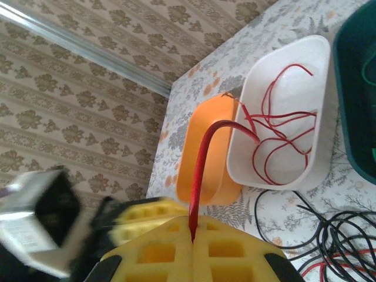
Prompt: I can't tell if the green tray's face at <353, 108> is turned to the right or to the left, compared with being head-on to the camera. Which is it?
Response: To the right.

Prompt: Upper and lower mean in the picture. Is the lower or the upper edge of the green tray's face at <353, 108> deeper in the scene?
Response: The upper edge.

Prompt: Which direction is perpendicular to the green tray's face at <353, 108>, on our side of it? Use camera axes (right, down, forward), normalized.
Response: x=0.46, y=-0.28, z=-0.84

